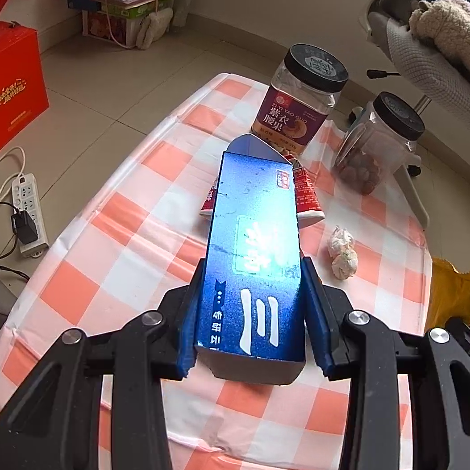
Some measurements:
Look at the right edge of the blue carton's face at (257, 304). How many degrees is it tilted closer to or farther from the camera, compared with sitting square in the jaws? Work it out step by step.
Normal (right, down, forward): x=0.11, y=-0.57, z=-0.81
Line between the fingertips: x=1.00, y=0.01, z=-0.06
Result: farther by 9 degrees
